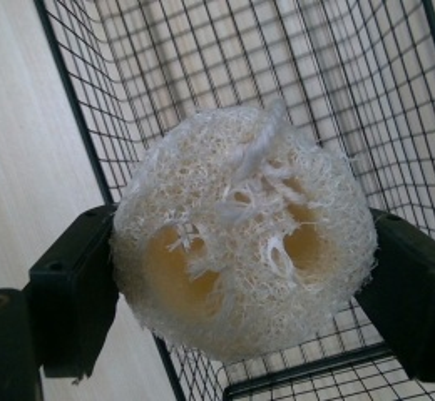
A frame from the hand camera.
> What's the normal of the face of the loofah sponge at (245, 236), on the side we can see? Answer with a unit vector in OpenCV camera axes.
x=-0.02, y=0.26, z=-0.96
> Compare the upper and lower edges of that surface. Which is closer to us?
upper
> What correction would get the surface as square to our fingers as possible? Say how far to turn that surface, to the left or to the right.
turn it right by 4°
